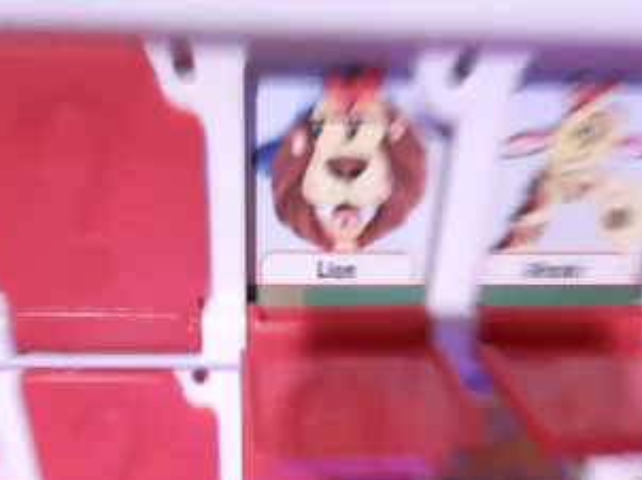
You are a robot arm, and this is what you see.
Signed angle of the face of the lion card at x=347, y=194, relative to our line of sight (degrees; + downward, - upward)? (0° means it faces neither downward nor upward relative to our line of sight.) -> 20
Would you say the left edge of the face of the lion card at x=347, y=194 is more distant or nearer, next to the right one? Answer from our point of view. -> Nearer
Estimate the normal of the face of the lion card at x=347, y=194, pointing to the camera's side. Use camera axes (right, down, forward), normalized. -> x=0.11, y=0.39, z=-0.92
